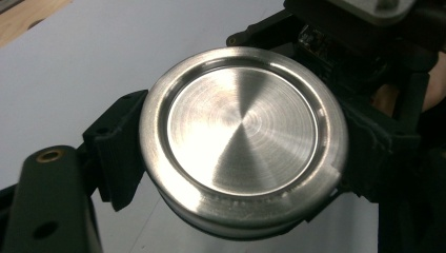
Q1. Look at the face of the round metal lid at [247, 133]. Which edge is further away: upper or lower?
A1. Upper.

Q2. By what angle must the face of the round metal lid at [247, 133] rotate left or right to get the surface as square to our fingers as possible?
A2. Turn it right by 1 deg.

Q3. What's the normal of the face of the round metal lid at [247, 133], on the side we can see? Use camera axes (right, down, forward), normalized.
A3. [-0.02, -0.44, -0.90]

